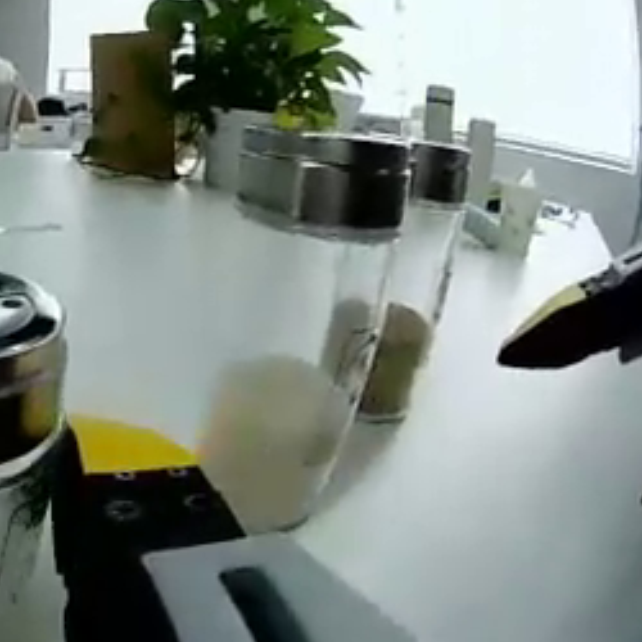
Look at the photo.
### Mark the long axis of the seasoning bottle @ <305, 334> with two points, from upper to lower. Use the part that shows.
<336, 132> and <240, 528>

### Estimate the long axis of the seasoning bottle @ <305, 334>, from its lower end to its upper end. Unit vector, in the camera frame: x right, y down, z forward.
(0.20, -0.93, -0.32)

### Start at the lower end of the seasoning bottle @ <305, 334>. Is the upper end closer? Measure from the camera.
Yes.

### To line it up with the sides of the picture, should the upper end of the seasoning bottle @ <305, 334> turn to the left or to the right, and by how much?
Turn it left by 14°.

